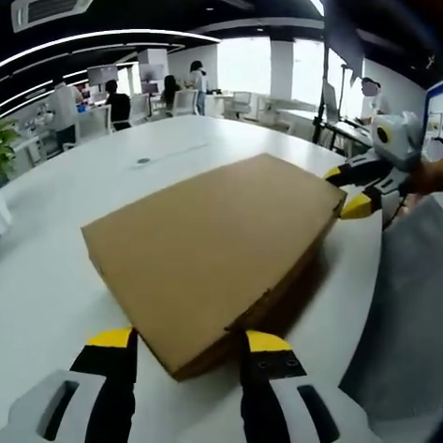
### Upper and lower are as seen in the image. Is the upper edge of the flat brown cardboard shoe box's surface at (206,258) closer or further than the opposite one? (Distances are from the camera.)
Further

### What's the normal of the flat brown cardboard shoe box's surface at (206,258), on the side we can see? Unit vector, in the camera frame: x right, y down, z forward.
(0.07, -0.77, -0.64)

